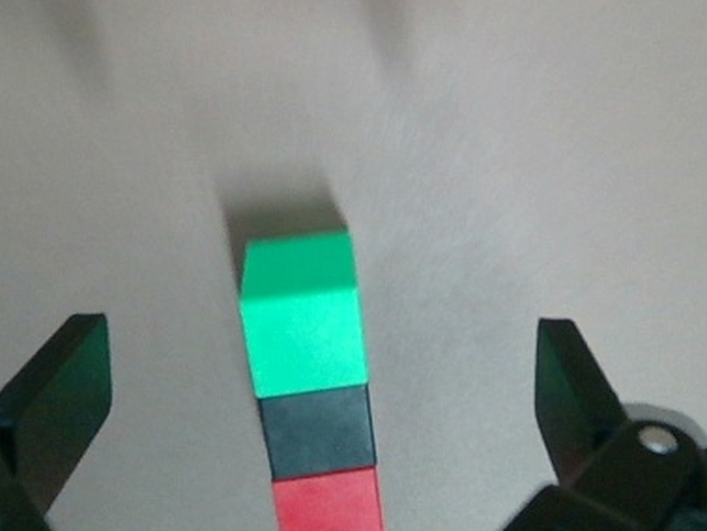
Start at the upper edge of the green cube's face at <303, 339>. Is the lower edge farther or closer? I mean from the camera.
farther
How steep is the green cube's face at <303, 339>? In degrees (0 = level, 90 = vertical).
1 degree
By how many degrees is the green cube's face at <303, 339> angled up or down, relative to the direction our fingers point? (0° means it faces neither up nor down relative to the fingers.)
10 degrees down
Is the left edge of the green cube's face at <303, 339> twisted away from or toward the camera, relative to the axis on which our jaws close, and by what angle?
3 degrees toward the camera
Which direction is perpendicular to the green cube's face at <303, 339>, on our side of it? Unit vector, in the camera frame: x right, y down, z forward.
x=0.03, y=0.48, z=-0.88
